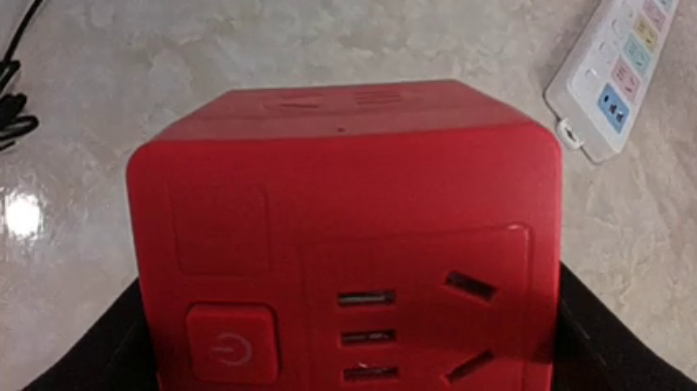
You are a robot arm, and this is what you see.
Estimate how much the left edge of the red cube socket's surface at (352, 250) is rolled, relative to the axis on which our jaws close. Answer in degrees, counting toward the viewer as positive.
3

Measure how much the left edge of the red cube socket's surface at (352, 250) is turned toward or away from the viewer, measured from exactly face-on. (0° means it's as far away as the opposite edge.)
toward by 3°

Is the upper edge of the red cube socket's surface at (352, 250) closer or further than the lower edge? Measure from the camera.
closer

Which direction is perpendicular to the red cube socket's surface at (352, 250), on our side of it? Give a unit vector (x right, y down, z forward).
[0.05, 0.25, -0.97]

